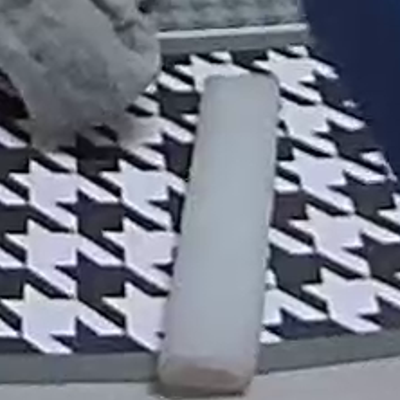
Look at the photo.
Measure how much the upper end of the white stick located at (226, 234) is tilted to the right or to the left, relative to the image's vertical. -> 7 degrees to the right
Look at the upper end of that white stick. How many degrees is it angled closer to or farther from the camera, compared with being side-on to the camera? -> 44 degrees farther from the camera
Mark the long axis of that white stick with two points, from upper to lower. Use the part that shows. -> (242, 67) and (203, 398)
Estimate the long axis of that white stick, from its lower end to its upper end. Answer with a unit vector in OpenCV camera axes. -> (0.07, -0.71, 0.70)
